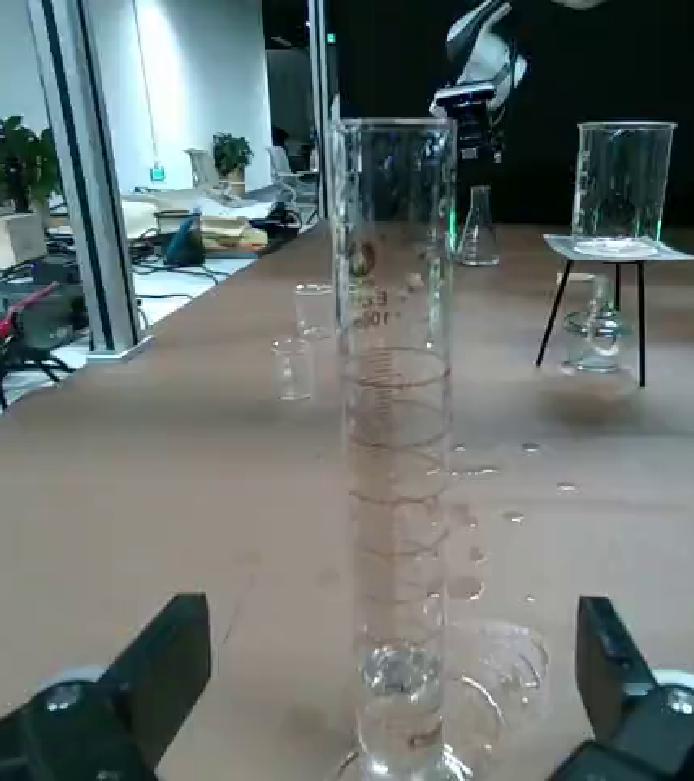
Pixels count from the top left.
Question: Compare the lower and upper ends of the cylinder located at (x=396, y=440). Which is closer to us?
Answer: Upper

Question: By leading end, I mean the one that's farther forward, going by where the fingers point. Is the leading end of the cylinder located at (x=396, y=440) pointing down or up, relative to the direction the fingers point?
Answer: Down

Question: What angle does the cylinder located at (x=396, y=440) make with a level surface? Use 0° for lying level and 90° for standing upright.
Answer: 90 degrees

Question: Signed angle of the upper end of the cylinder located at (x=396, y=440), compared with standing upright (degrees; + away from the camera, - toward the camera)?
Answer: 0

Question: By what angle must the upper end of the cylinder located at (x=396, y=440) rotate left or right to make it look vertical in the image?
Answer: Turn it right by 1 degree

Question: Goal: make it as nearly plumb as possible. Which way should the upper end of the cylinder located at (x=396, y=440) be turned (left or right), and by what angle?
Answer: 0 degrees

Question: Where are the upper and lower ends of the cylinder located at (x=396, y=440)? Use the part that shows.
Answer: (x=391, y=120) and (x=401, y=779)

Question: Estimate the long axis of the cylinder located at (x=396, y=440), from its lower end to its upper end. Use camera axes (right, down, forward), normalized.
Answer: [-0.04, -0.93, -0.38]

